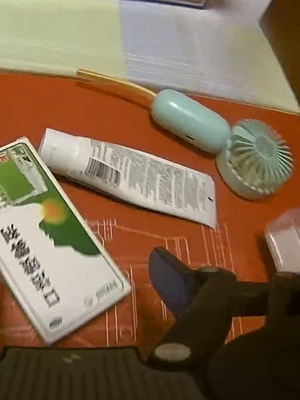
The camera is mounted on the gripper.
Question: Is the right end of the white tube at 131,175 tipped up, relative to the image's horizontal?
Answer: No.

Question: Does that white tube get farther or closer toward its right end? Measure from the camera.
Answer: Farther.

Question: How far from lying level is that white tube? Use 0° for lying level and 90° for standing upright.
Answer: 12°.

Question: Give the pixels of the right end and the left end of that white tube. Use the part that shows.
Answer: 222,206 and 40,145

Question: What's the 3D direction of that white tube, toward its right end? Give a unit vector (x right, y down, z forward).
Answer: (0.84, 0.26, 0.48)

